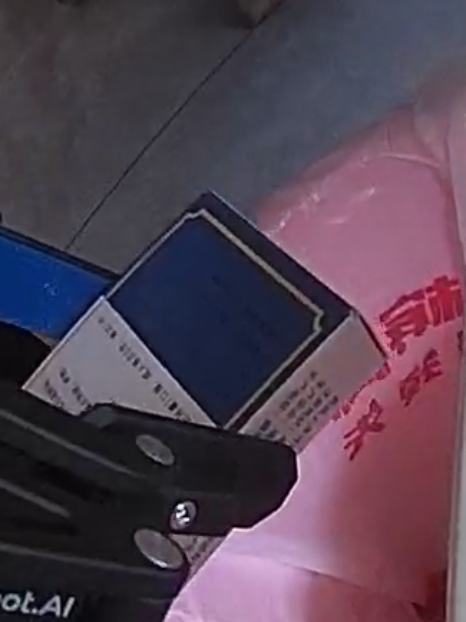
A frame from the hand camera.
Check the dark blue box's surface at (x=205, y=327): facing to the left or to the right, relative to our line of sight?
left
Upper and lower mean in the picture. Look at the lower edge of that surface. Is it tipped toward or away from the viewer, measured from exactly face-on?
toward
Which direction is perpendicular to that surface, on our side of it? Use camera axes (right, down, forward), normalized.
x=-0.45, y=-0.54, z=-0.71
